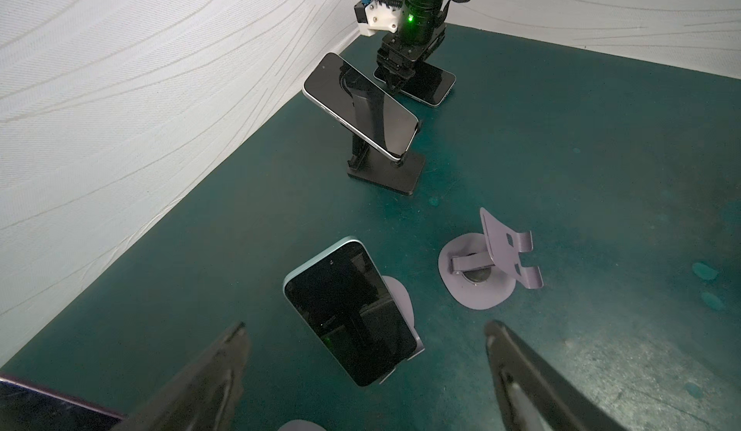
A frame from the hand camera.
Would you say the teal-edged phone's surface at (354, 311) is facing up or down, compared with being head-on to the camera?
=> Down.
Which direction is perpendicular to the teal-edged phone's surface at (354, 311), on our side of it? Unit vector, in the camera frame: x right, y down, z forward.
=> [0.30, 0.39, -0.87]
